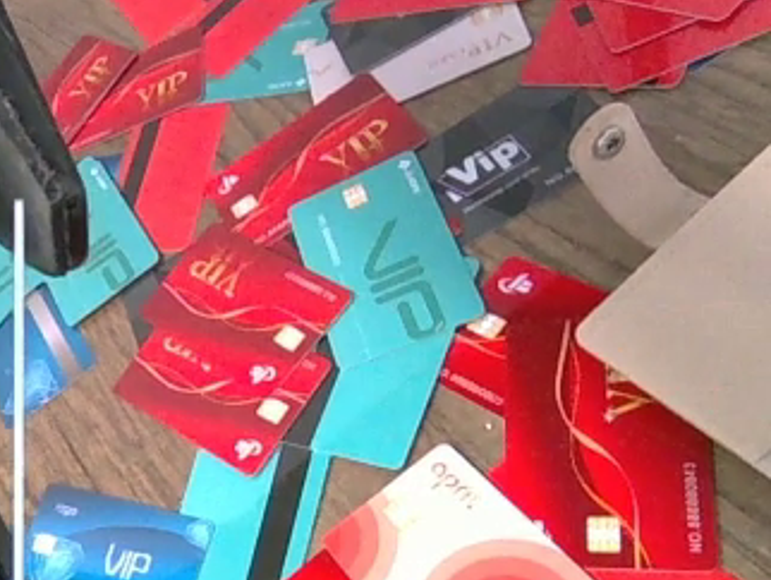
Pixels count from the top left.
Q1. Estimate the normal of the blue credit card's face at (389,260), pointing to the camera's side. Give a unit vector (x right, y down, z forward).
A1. (-0.28, -0.51, -0.81)

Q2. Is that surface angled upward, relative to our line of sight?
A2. yes

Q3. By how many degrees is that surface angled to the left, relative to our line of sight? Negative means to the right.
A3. 19

